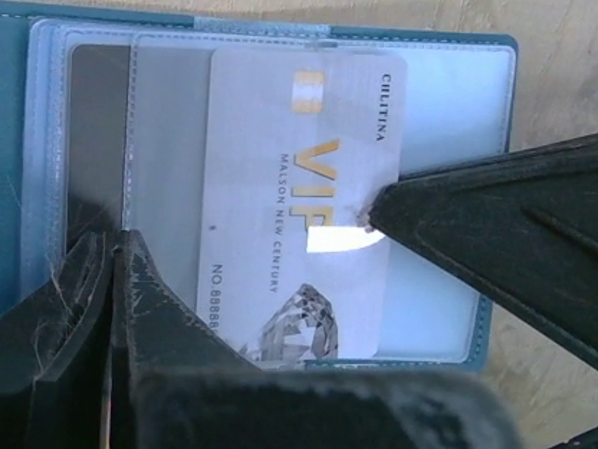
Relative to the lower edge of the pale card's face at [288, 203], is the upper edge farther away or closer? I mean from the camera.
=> Closer.
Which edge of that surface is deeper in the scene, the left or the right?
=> The right edge.
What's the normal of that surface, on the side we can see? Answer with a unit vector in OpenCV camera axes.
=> (0.42, 0.26, -0.87)
